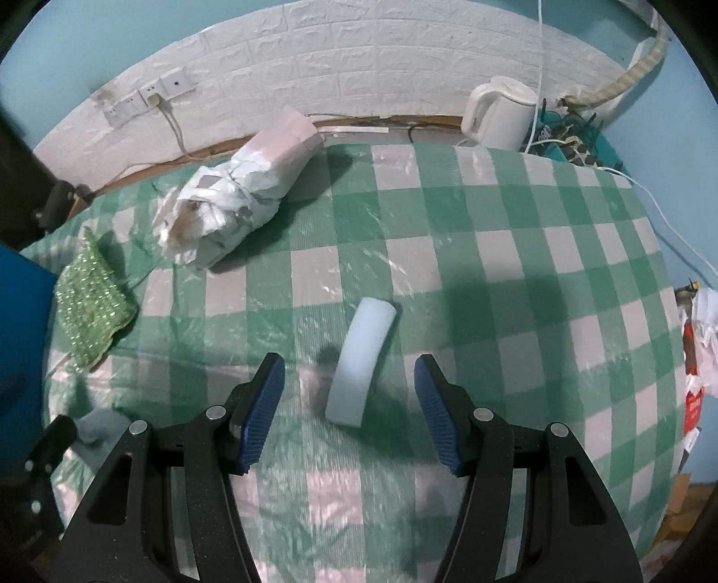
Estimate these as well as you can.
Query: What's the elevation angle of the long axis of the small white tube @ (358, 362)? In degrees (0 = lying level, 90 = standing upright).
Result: 4°
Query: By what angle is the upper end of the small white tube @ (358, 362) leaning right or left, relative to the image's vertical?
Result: right by 16°
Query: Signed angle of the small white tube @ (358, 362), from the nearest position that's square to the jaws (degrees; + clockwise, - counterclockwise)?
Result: 18
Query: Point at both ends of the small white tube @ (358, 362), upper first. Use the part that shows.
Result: (376, 299) and (339, 424)
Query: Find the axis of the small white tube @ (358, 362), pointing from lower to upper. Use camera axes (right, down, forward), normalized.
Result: (0.27, -0.94, 0.21)
